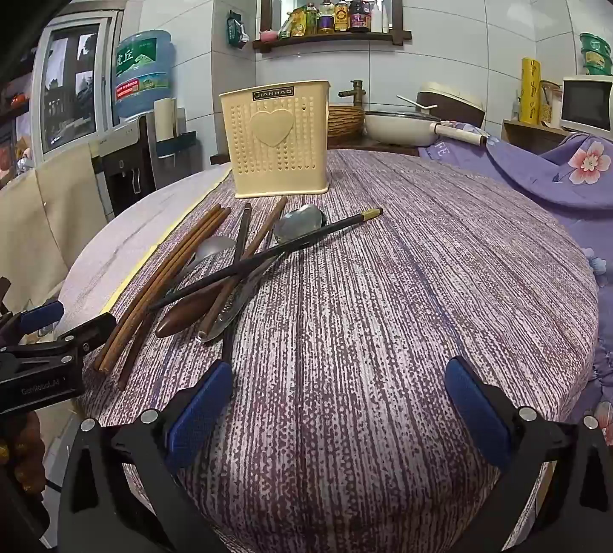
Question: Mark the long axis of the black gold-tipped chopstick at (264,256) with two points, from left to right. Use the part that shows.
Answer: (150,309) and (383,211)

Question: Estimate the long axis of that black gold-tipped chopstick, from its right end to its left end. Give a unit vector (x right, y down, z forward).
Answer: x=-0.71, y=0.37, z=-0.60

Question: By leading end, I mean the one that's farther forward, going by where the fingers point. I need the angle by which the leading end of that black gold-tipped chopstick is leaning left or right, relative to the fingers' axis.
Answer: right by 40 degrees

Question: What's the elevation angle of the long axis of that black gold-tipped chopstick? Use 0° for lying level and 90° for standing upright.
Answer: 6 degrees

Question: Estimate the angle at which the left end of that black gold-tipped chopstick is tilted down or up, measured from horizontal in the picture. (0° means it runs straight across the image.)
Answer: down by 23 degrees

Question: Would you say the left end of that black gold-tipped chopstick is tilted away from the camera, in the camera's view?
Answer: no

